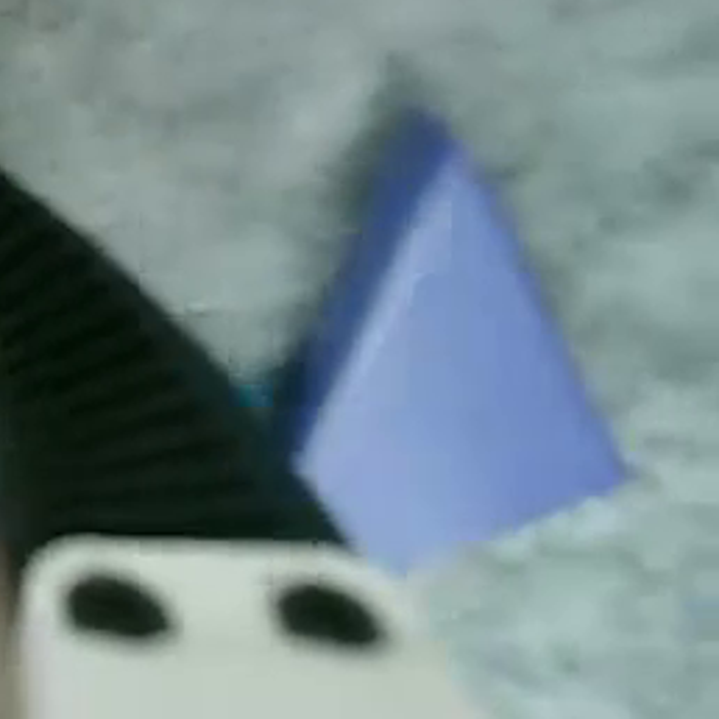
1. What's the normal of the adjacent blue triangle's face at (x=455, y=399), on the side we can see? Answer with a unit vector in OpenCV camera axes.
(0.31, 0.57, -0.76)
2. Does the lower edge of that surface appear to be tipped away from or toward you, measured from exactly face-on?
Away.
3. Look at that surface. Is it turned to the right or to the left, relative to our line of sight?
Right.
